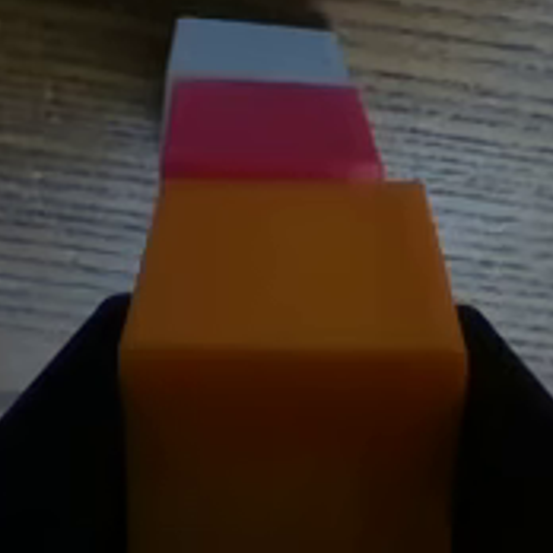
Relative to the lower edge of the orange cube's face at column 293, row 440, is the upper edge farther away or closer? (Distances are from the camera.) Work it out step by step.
Normal (right, down, forward): x=0.05, y=0.43, z=-0.90
Result: Closer.

